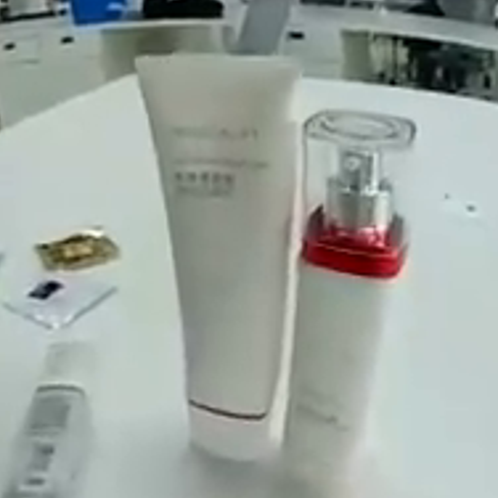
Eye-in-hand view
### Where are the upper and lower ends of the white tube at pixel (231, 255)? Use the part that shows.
(213, 52) and (232, 459)

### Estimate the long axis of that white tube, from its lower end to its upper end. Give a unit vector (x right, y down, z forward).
(-0.02, -0.92, -0.40)

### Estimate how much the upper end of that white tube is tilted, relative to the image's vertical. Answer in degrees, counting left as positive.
3

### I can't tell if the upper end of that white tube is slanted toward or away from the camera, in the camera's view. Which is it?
toward the camera

